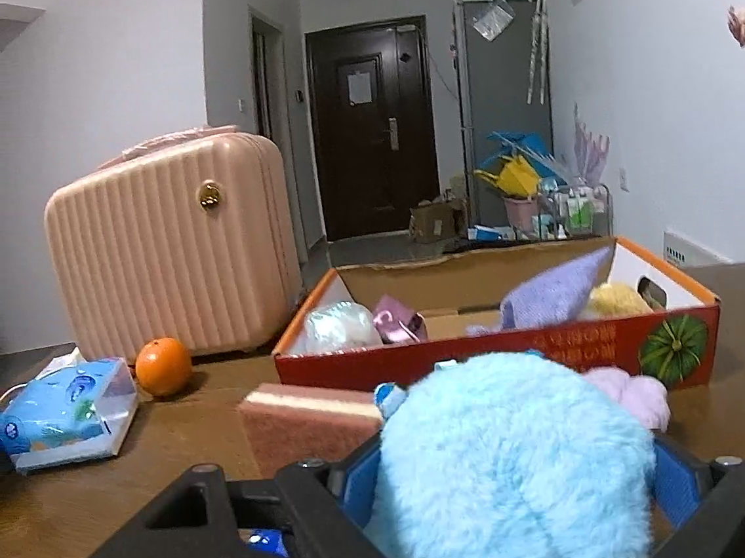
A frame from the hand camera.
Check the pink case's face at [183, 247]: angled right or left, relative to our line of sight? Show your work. Normal (right, down, forward): [-0.07, 0.28, -0.96]
Result: Left
